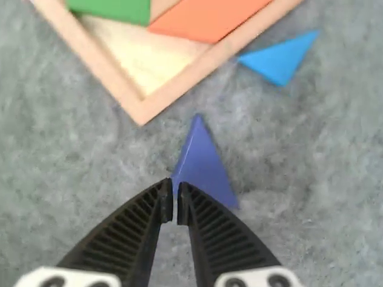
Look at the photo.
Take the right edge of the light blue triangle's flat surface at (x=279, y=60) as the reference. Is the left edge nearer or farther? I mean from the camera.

nearer

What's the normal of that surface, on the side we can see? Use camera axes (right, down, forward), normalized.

(0.23, 0.27, -0.93)

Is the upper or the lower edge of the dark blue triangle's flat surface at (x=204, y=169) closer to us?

upper

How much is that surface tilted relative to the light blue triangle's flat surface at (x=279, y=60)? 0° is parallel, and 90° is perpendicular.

2 degrees

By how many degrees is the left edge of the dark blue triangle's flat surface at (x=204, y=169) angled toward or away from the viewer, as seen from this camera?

toward by 19 degrees

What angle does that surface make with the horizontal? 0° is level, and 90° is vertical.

0 degrees

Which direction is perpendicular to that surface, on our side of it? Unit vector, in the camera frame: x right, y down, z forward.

(0.26, 0.29, -0.92)

